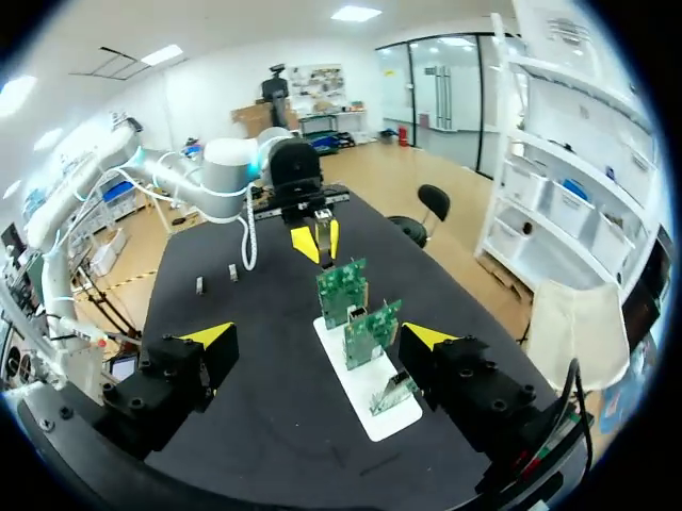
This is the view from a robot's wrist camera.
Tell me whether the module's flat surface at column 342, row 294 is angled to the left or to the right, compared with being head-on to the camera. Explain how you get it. Normal (right, down, forward): (0.43, 0.55, -0.72)
Result: Right
